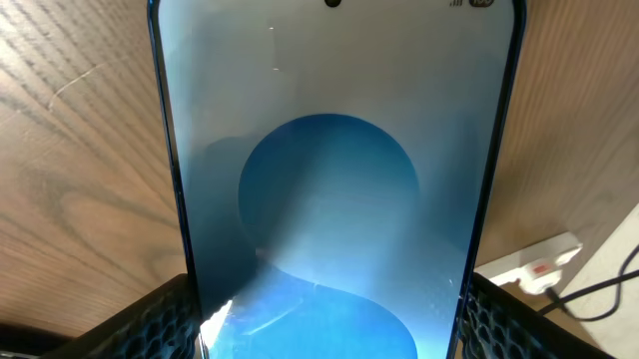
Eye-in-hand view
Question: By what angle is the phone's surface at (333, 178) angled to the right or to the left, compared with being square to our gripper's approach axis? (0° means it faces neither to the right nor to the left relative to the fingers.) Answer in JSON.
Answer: {"direction": "left", "degrees": 2}

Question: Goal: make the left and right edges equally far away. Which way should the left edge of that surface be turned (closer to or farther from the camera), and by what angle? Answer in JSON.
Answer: {"turn": "none", "degrees": 0}

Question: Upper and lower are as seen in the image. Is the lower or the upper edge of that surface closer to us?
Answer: Upper.

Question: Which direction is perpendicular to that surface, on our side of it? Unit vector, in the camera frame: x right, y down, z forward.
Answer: [-0.04, 0.34, -0.94]

